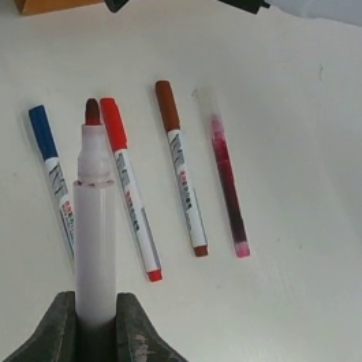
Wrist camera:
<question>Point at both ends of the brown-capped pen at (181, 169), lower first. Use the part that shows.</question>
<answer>(201, 256) and (161, 80)</answer>
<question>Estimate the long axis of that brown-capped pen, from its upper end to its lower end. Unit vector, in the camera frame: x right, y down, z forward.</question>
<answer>x=0.22, y=0.95, z=-0.24</answer>
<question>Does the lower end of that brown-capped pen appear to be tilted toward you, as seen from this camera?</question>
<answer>yep</answer>
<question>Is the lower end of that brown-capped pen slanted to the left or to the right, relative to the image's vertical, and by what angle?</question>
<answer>right by 13 degrees</answer>
